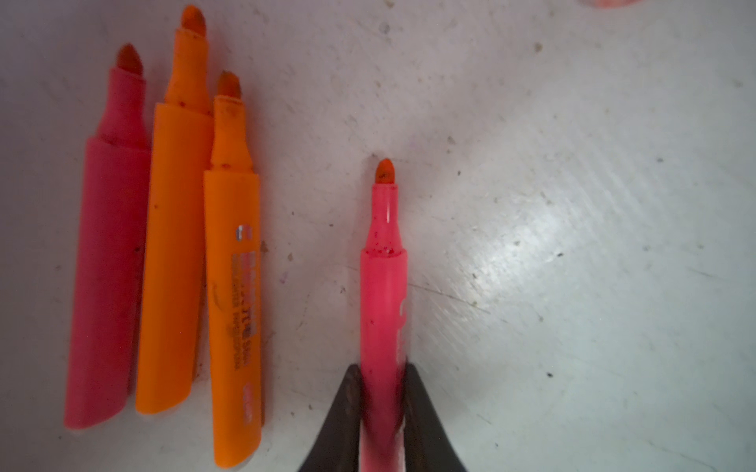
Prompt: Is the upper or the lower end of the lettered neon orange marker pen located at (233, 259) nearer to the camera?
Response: The upper end.

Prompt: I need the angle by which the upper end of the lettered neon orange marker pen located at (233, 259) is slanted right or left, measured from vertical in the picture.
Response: Left by 1°.

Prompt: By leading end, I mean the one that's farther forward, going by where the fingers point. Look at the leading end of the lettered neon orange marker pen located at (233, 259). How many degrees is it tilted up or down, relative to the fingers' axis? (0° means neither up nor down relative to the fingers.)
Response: Up by 72°.

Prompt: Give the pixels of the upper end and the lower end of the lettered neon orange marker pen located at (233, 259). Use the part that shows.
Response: (230, 72) and (237, 464)

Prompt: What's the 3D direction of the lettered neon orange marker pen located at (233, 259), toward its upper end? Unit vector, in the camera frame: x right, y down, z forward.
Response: x=0.06, y=-0.98, z=-0.16

